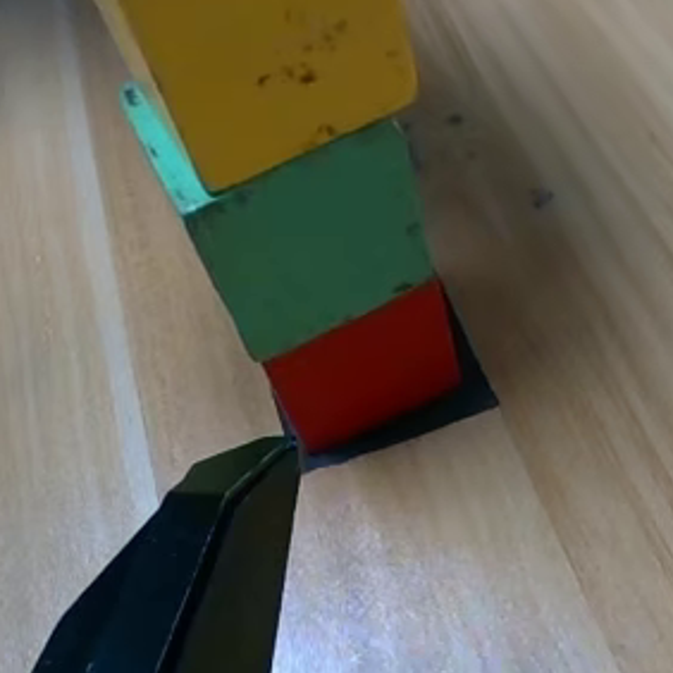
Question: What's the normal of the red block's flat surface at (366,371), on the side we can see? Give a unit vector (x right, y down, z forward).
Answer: (0.35, 0.68, -0.65)

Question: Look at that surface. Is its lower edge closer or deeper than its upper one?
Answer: deeper

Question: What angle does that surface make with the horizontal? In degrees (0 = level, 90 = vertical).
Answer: 88 deg

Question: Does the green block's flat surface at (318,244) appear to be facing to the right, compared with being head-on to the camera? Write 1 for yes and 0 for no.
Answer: 1

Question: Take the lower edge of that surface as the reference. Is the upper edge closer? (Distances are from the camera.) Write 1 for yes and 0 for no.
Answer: 1

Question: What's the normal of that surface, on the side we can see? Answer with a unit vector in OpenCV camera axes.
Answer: (0.36, 0.66, -0.66)

